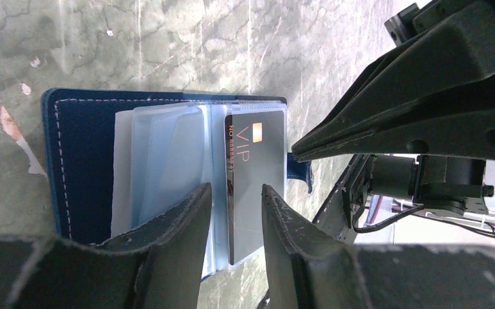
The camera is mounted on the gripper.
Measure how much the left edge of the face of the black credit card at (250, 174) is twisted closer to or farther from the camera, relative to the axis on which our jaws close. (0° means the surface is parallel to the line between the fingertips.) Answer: 51 degrees closer to the camera.
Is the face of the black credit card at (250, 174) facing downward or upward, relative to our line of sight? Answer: Downward.
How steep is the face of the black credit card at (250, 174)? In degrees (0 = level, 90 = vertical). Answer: 2 degrees.
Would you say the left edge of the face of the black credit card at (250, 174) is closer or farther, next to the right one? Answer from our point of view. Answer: Closer.
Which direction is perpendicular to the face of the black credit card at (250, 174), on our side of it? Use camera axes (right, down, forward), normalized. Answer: [0.78, 0.11, -0.62]
